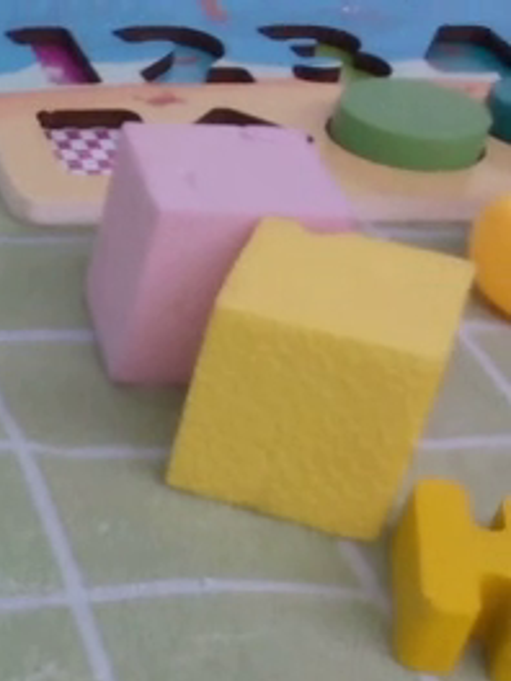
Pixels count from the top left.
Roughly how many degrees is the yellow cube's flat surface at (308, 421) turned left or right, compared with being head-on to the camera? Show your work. Normal (right, down, forward): x=-0.19, y=0.43, z=-0.88
Result: 11 degrees left
